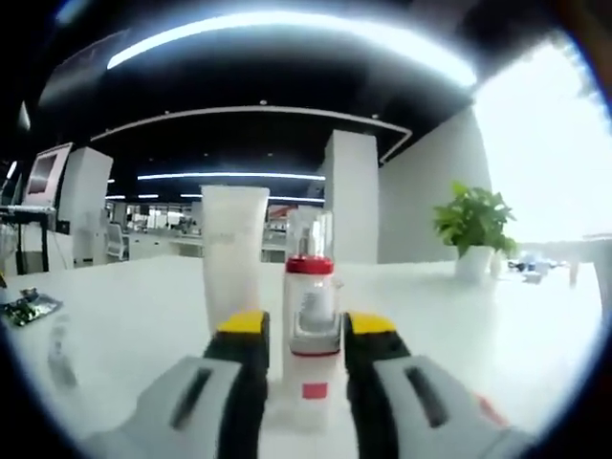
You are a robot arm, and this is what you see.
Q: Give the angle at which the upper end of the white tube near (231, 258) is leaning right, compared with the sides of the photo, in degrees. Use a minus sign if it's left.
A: 2
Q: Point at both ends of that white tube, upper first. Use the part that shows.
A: (237, 185) and (233, 332)
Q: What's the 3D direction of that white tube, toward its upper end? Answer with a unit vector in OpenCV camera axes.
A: [0.04, -1.00, 0.07]
